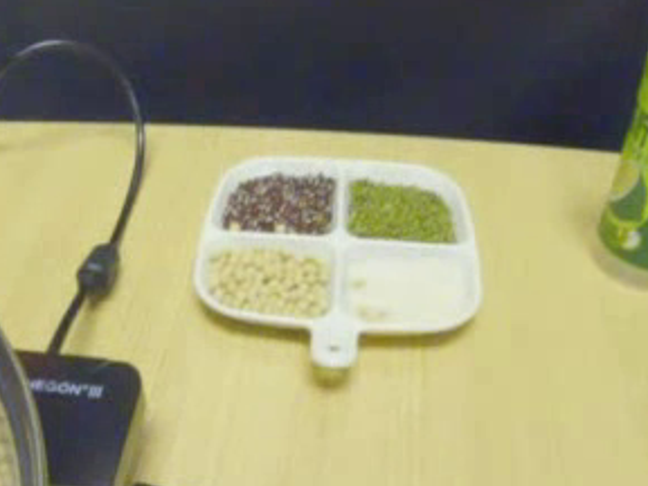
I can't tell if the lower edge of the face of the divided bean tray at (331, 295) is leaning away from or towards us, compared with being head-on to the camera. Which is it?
towards
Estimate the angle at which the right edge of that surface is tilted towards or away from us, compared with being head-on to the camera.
7 degrees away
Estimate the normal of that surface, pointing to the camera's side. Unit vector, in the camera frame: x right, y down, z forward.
x=0.08, y=-0.73, z=-0.68
